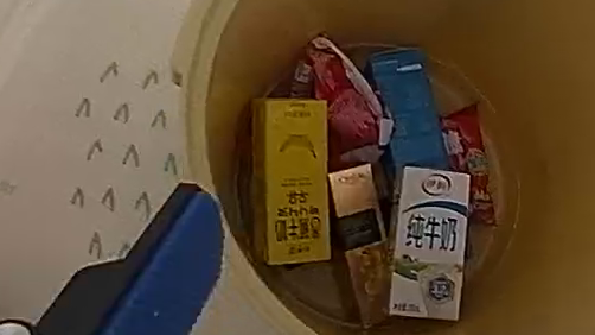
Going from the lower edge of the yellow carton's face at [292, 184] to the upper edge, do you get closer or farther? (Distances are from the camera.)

Closer

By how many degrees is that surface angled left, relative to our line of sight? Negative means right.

-17

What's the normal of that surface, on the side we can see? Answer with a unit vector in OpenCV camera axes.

x=0.29, y=0.12, z=-0.95

